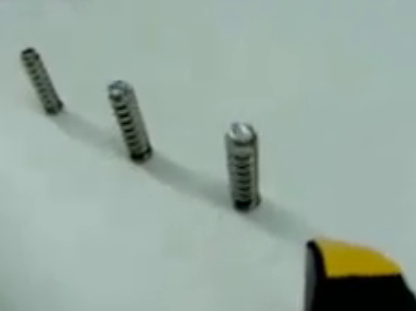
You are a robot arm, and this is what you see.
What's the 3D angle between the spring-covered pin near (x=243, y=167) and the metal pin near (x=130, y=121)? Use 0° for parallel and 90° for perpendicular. 1°.
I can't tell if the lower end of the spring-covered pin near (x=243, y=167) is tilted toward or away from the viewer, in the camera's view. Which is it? Away.
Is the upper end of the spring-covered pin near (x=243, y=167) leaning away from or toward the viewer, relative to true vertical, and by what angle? Away by 1°.
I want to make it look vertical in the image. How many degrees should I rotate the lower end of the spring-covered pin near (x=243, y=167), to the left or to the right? Turn it left by 3°.
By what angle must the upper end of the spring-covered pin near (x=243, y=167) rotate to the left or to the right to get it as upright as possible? 0°.
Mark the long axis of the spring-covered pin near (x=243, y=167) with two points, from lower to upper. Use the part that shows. (x=245, y=211) and (x=240, y=122)
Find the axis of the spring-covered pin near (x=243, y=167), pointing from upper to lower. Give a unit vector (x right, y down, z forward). x=0.11, y=0.66, z=0.74
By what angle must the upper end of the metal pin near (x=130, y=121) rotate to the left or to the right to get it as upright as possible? 0°.
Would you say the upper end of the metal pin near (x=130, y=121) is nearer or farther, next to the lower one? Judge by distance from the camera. Nearer.
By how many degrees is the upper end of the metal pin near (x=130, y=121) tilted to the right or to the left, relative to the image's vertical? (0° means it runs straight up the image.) Left by 19°.
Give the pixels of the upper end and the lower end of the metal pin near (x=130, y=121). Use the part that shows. (x=116, y=81) and (x=144, y=161)
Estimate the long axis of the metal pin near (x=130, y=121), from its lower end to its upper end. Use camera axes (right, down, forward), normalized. x=-0.12, y=-0.66, z=-0.74
